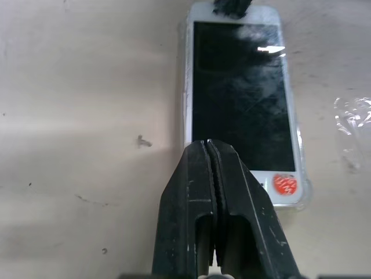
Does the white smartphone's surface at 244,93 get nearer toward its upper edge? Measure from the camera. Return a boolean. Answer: False
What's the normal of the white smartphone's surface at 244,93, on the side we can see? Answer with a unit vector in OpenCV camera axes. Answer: x=0.03, y=-0.31, z=-0.95
